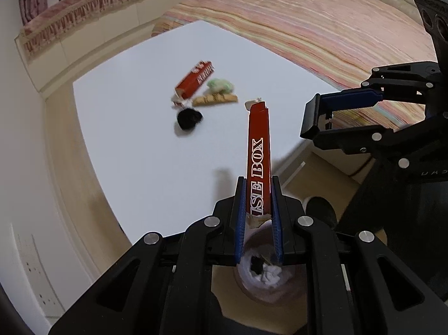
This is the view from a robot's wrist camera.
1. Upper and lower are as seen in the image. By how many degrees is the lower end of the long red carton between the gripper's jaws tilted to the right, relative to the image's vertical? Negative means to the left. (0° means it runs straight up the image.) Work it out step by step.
Ends: lower [257, 228]; upper [260, 101]
Result: -1
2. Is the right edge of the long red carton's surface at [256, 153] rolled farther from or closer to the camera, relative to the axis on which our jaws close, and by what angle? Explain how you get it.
Normal (right, down, forward): (-0.22, -0.41, -0.88)
Line between the fingertips: (0.99, 0.02, -0.16)
Result: 5° closer to the camera
